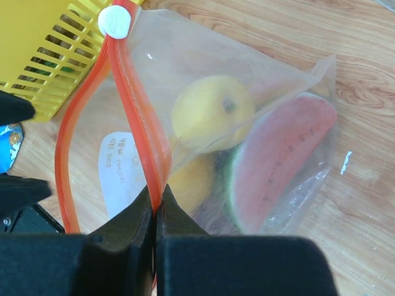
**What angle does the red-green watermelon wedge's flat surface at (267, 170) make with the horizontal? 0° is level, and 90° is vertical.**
9 degrees

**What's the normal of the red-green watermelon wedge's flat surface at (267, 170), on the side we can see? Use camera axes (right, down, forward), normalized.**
[-0.16, 0.01, -0.99]

